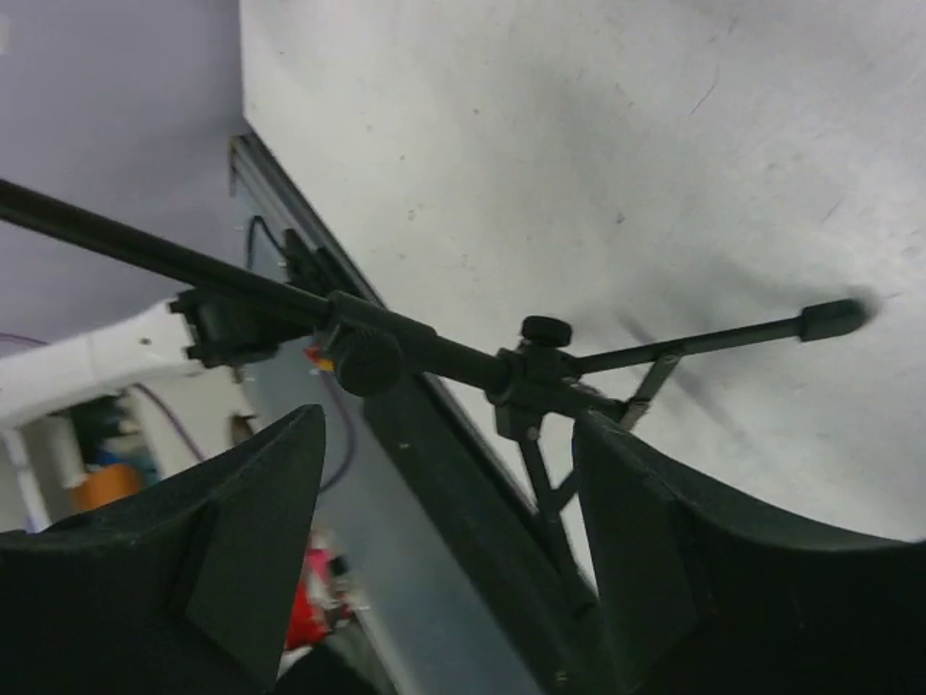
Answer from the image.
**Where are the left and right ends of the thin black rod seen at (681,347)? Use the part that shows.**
(575,366) and (802,325)

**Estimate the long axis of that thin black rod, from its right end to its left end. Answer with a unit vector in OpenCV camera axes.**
x=-0.91, y=0.19, z=0.38

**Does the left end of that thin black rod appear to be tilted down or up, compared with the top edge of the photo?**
Down.

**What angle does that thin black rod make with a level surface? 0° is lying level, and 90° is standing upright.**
36 deg.

